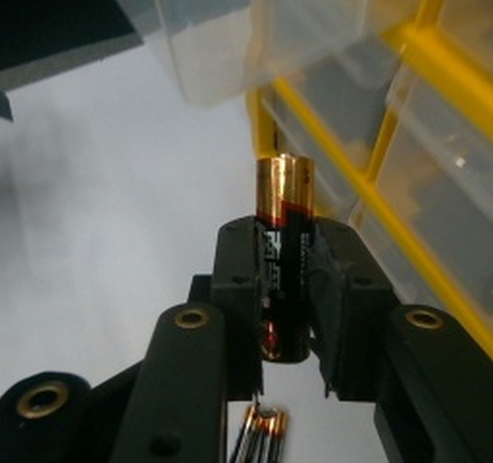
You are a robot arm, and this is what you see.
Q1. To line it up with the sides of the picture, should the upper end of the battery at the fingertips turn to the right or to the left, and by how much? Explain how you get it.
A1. Ends: upper 284,155; lower 285,361
Result: 0°

